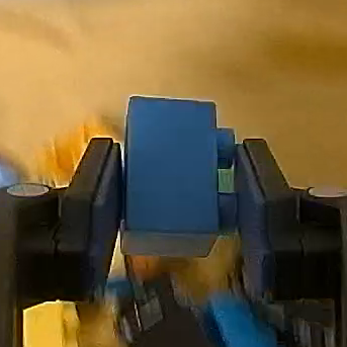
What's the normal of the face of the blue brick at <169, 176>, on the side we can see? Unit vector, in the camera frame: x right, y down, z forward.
(0.01, -0.47, -0.88)
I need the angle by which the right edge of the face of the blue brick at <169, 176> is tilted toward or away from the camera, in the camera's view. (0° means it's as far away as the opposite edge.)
0°
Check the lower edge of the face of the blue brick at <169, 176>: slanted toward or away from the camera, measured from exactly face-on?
Toward
